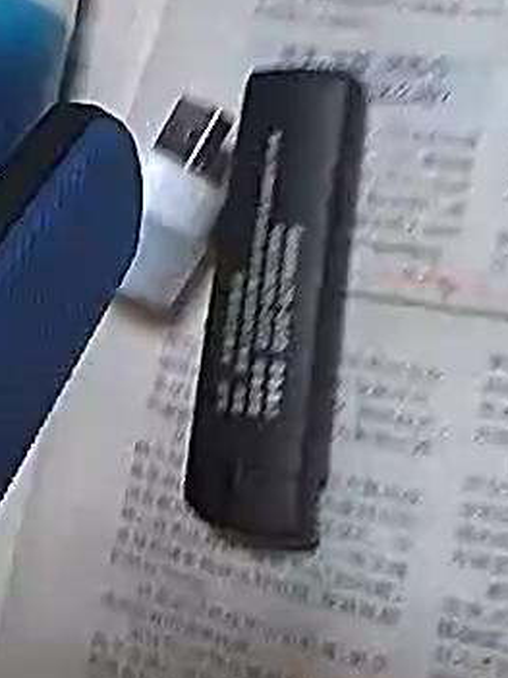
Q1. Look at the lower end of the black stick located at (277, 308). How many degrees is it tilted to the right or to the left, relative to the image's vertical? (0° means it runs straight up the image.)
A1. left by 6 deg

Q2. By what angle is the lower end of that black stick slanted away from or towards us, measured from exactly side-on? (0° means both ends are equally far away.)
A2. towards by 10 deg

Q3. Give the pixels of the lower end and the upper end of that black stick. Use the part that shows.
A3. (255, 549) and (309, 64)

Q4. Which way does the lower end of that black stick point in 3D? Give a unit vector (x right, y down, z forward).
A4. [-0.14, 0.98, -0.14]

